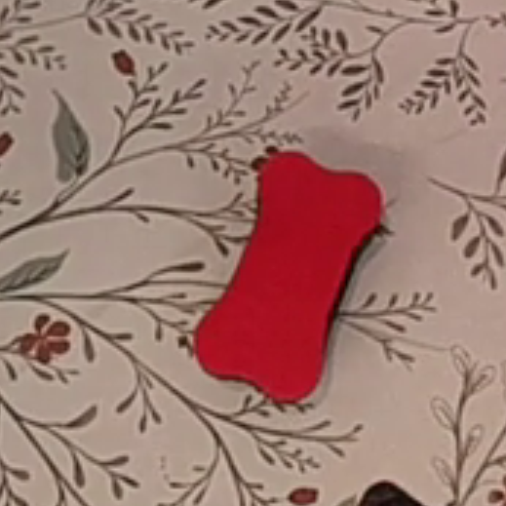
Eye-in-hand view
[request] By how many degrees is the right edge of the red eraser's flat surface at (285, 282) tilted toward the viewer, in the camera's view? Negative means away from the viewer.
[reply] -1
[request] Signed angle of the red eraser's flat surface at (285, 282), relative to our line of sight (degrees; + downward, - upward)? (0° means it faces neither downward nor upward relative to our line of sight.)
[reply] -11
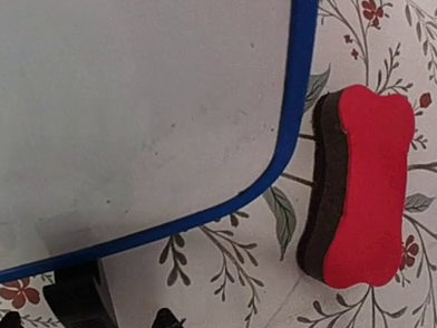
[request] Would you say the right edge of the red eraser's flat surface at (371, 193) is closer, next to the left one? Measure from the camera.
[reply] no
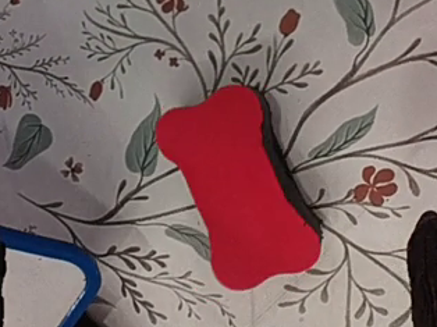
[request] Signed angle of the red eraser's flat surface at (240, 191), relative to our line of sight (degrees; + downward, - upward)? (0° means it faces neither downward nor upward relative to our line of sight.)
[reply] 15
